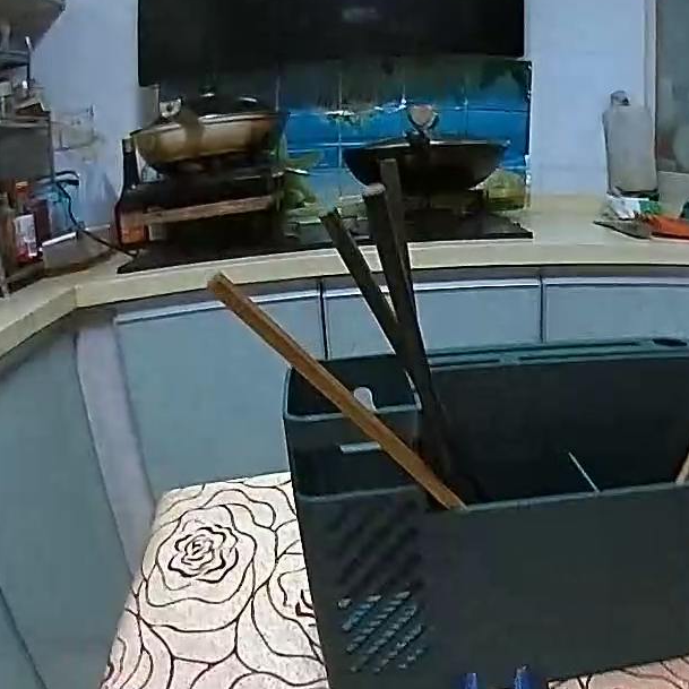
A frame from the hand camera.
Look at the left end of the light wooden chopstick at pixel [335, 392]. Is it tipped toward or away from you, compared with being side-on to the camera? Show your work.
Ends: left [211, 276]; right [460, 508]
Axis, right to left (right, down, forward): x=-0.61, y=-0.62, z=-0.50
Result: Toward me
